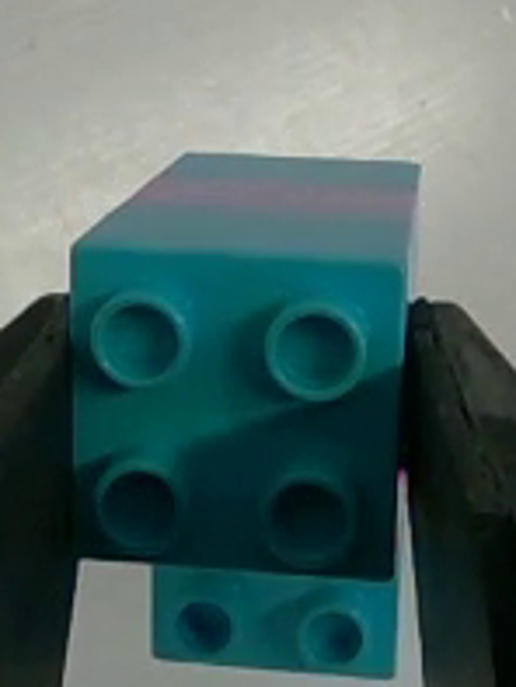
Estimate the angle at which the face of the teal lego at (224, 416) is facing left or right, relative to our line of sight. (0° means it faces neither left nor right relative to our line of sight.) 7° left.
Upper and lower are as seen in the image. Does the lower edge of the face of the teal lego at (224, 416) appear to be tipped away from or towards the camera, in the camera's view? Away from the camera.
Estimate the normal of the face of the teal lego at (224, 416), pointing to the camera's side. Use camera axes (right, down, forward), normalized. (-0.10, 0.32, -0.94)
